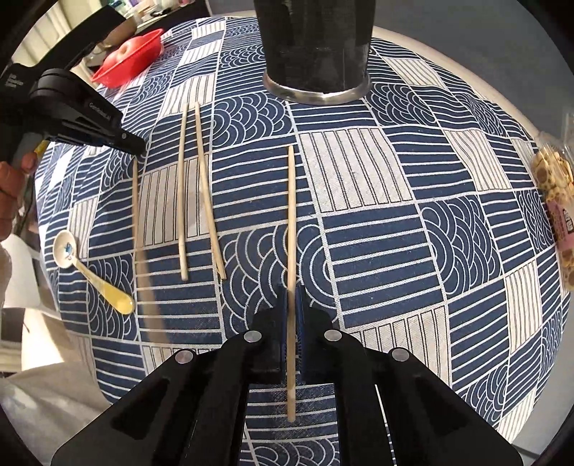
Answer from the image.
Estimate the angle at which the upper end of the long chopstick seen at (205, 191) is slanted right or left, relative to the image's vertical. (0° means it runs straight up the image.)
8 deg left
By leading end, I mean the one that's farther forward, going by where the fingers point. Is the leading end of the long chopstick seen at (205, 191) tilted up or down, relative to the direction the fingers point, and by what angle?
58 deg up
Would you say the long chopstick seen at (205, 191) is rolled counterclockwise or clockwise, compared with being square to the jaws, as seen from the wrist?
Counterclockwise
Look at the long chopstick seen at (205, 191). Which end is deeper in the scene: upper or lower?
Upper
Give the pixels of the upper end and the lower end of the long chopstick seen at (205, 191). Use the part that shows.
(197, 101) and (223, 280)
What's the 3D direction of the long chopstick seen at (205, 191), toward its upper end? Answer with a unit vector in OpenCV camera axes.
[-0.29, -0.91, 0.31]
